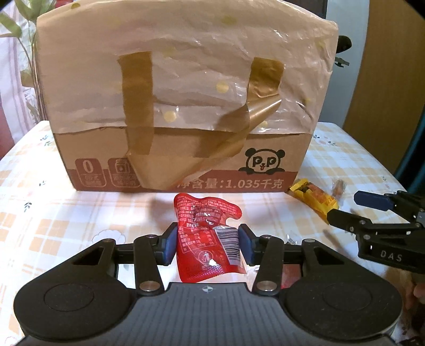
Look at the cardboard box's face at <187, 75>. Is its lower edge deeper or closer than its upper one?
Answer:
deeper
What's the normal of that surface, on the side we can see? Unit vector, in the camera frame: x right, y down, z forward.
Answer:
(0.09, 0.64, -0.76)
